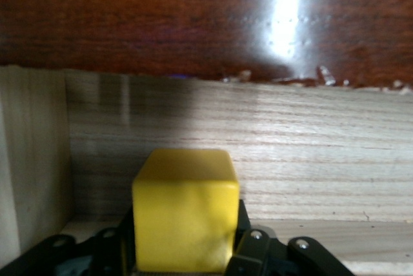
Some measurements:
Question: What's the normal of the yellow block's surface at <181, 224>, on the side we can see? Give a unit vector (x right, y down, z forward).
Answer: x=0.01, y=0.25, z=-0.97

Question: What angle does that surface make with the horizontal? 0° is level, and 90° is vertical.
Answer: 2 degrees

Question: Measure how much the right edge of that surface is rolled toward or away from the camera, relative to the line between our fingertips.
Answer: 1 degree away from the camera

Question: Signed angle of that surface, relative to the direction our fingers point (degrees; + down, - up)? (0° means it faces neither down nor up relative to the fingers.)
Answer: 4

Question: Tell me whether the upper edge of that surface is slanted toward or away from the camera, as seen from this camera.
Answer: toward the camera

